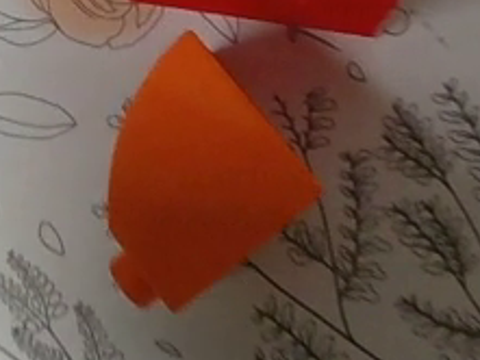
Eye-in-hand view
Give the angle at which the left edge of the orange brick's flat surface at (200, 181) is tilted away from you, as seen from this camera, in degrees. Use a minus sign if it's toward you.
8
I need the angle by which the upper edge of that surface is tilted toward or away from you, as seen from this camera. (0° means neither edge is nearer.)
Toward me by 2 degrees.
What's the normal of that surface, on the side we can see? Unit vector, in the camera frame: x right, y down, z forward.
[-0.09, 0.03, -1.00]
